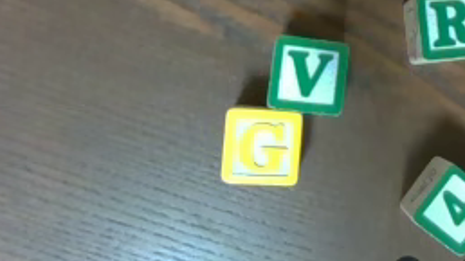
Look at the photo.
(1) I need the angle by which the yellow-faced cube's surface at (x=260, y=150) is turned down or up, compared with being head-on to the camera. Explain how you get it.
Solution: Normal (right, down, forward): [-0.09, 0.09, -0.99]
Result: Down by 7 deg
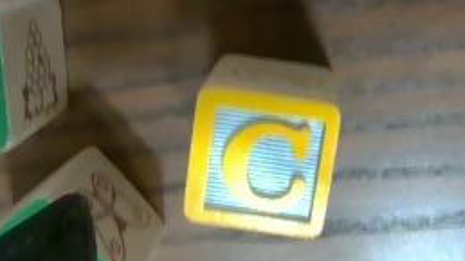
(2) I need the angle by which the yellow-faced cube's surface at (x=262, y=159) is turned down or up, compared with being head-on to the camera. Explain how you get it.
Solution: Normal (right, down, forward): [-0.12, 0.35, -0.93]
Result: Down by 24 deg
